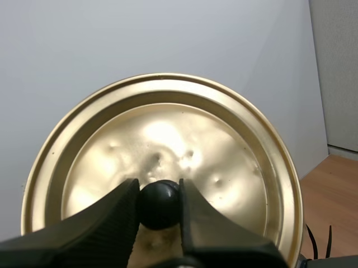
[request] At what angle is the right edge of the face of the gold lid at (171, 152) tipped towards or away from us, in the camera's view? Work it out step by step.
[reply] Normal (right, down, forward): (-0.03, -0.21, -0.98)
Result: 4 degrees towards us
